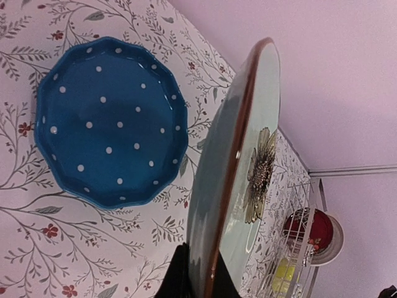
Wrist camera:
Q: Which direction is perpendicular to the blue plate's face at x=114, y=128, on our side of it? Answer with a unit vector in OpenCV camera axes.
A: [0.72, -0.06, -0.69]
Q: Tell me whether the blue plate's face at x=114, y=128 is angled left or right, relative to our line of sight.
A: right
